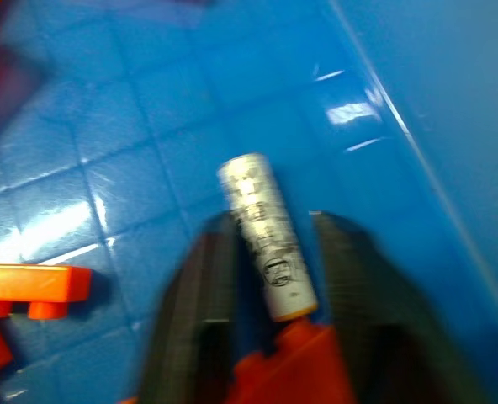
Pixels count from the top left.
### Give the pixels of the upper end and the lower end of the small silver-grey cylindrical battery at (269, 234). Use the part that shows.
(242, 155) and (297, 318)

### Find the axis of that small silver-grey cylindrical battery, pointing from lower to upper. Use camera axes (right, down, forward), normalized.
(-0.30, -0.90, 0.31)

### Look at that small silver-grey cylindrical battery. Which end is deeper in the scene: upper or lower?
the upper end

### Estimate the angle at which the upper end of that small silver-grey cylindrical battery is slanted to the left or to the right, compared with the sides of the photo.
to the left by 19 deg

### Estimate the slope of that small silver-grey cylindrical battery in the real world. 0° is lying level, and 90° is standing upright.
5 deg

